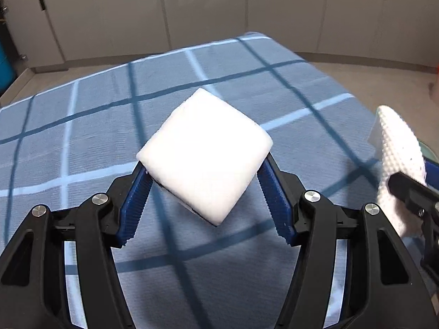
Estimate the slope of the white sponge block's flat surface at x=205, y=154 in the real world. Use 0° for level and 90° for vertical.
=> 13 deg
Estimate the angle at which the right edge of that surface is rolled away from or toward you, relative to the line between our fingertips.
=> Away by 3 deg
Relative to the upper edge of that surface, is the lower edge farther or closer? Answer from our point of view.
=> Closer
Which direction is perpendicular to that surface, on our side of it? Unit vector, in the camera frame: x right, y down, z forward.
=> x=0.12, y=-0.35, z=-0.93
